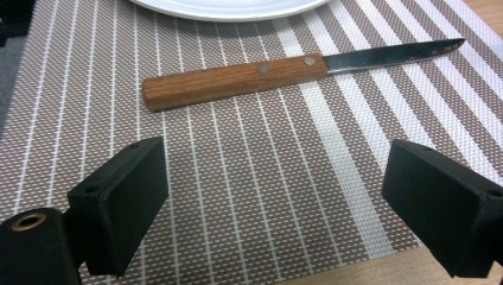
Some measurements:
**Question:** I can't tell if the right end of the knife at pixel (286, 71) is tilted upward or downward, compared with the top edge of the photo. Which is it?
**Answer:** up

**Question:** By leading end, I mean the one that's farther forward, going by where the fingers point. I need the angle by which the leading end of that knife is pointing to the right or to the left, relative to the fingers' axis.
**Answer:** right by 73°

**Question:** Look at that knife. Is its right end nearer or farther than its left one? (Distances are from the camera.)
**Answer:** farther

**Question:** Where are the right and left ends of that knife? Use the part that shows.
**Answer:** (462, 44) and (142, 95)

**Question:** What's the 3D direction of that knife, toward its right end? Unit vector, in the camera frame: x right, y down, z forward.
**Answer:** [0.95, -0.21, 0.24]

